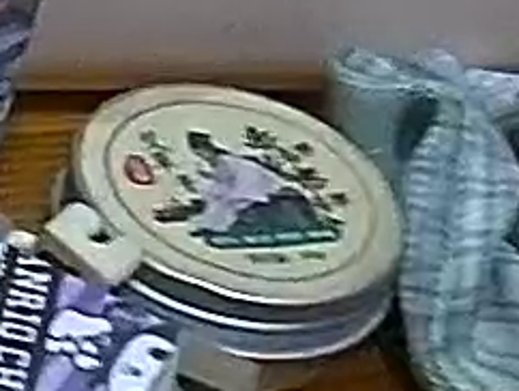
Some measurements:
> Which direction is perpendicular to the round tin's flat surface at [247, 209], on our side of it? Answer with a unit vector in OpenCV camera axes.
x=0.27, y=-0.76, z=-0.59
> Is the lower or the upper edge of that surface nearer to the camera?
lower
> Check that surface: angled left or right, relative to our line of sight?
right
